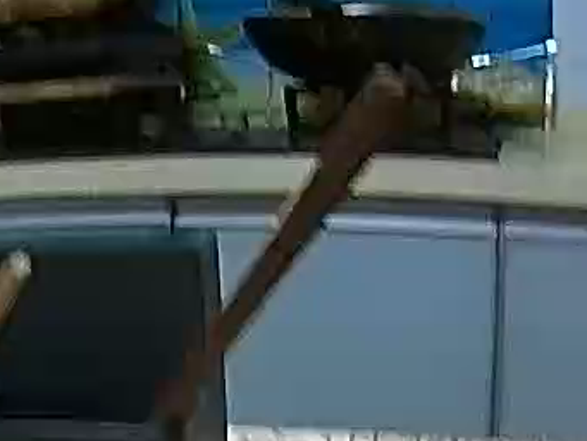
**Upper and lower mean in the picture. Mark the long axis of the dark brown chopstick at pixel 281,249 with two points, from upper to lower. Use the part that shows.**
402,75 and 159,425

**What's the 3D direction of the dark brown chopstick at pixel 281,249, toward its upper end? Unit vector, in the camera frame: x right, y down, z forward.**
[0.51, -0.74, -0.44]

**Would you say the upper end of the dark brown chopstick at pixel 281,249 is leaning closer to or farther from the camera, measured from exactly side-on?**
closer

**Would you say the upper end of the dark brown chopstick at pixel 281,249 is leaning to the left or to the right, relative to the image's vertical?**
right

